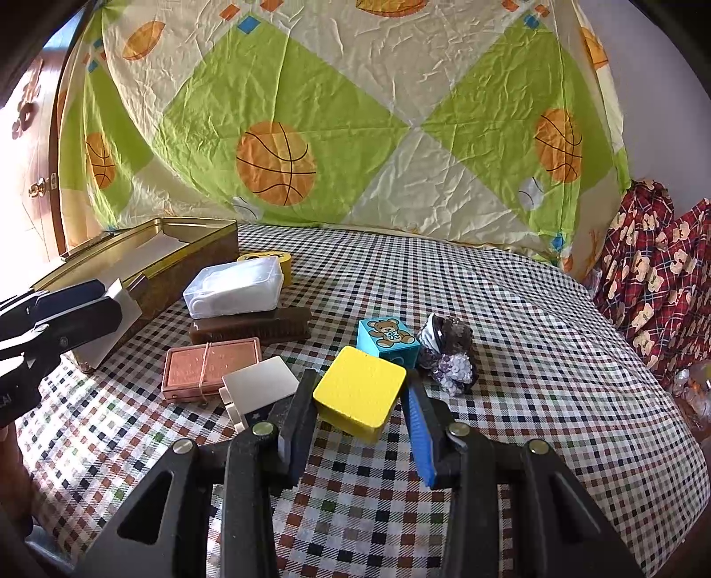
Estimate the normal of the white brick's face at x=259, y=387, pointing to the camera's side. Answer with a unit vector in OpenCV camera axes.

[0.07, -0.88, -0.47]

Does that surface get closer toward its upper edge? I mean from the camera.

no

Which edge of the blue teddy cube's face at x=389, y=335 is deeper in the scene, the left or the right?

right

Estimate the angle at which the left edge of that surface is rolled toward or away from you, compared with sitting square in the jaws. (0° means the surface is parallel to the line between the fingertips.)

toward by 5 degrees

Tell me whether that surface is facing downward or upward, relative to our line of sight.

up

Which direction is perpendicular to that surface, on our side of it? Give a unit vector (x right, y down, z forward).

[0.08, -0.89, -0.44]

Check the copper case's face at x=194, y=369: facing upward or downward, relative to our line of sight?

up

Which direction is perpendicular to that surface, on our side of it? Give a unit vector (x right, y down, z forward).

[0.08, -0.86, -0.51]

